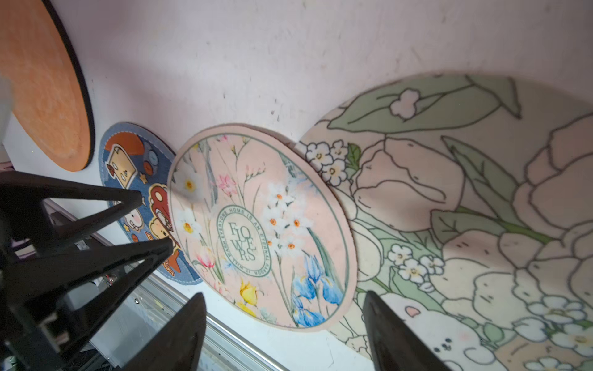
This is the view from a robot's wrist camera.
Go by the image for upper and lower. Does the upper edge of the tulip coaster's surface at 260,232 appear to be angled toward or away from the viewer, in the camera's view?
toward the viewer

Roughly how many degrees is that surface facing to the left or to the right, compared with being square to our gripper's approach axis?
to the left by 26°

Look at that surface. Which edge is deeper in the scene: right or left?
the left edge

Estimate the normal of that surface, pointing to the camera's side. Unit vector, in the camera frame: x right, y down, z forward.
[-0.41, 0.34, -0.85]

